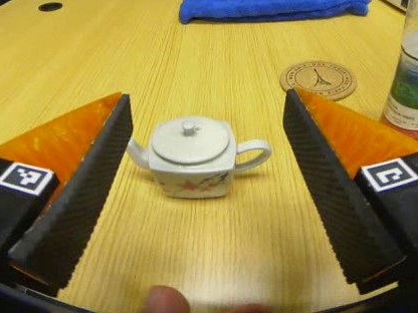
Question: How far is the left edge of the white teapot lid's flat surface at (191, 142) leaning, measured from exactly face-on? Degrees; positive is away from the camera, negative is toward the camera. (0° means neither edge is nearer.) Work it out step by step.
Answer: Normal (right, down, forward): [-0.07, -0.48, -0.87]
Result: 7

